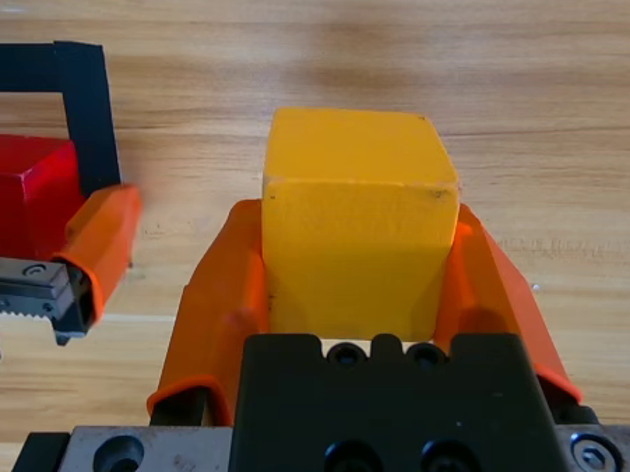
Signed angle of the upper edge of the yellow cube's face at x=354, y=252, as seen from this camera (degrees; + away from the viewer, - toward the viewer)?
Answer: -33
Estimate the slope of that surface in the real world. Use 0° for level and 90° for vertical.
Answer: 5 deg
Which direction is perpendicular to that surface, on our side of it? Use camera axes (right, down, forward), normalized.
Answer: x=0.00, y=0.52, z=-0.85
